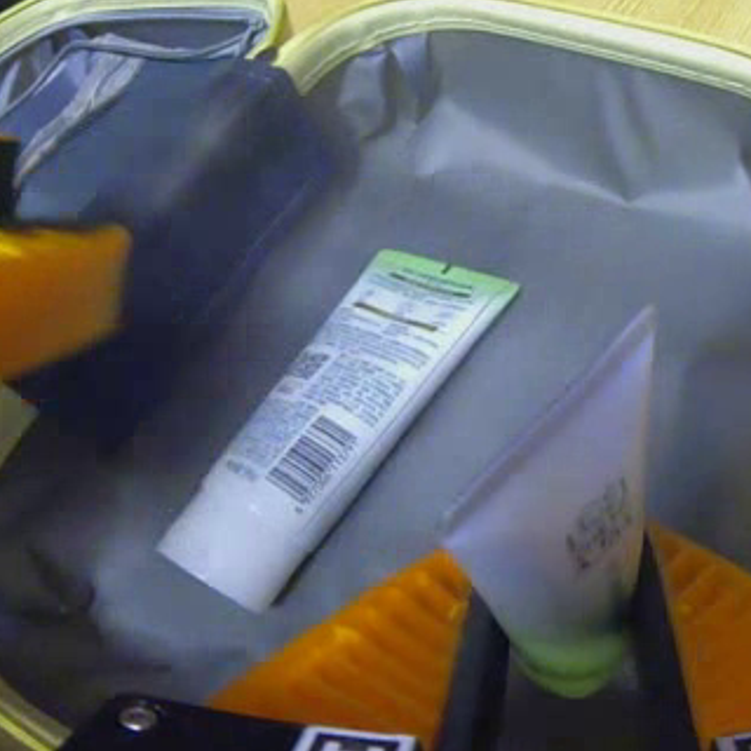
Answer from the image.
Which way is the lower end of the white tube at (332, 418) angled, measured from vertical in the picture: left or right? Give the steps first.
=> Ends: lower (205, 586); upper (463, 250)
Result: left
